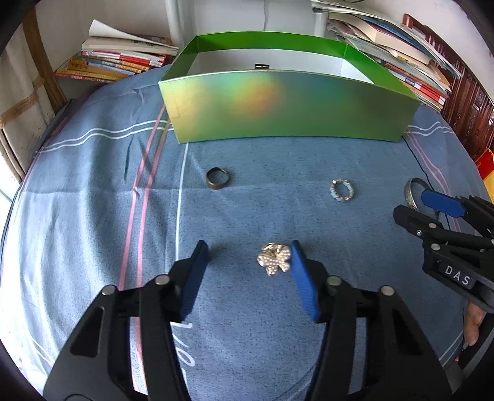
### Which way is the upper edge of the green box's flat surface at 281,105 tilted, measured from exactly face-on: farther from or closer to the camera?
closer

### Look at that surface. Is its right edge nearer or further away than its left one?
further away

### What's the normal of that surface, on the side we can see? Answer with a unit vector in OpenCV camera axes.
[0.08, 0.88, -0.47]

